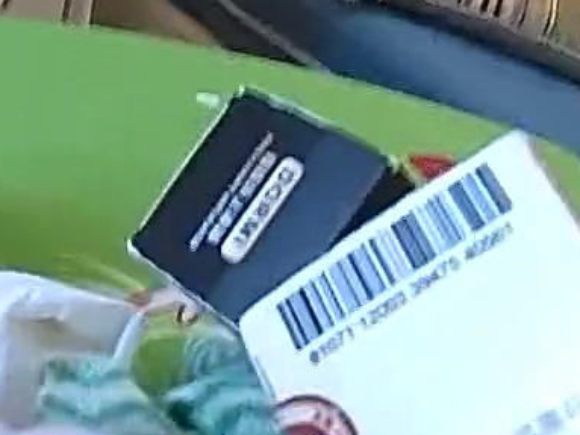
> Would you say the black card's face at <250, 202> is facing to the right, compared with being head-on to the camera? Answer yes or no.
No
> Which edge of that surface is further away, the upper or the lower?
The upper edge
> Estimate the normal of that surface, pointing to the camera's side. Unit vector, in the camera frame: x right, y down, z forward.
(-0.44, -0.43, -0.79)
